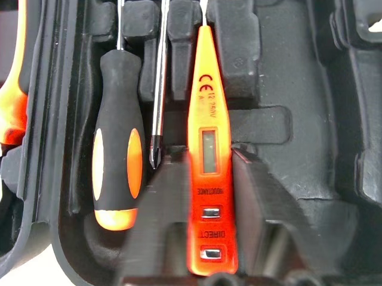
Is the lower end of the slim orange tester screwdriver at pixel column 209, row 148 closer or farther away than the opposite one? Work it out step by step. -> Ends: lower column 212, row 276; upper column 206, row 23
Axis, upper to lower (right, down, forward): (0.00, 0.96, -0.28)
Result: Closer.
